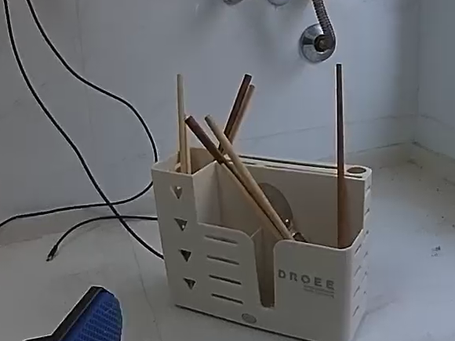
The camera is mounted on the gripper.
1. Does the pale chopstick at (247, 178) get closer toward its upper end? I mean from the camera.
Yes.
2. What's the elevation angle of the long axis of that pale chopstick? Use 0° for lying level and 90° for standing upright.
60°.
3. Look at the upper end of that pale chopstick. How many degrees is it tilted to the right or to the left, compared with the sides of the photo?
To the left by 34°.
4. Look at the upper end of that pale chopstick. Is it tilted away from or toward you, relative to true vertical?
Away from me.
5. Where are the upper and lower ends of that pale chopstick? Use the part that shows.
(206, 116) and (289, 240)
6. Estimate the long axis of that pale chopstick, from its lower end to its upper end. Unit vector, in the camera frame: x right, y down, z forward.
(-0.55, -0.82, -0.16)
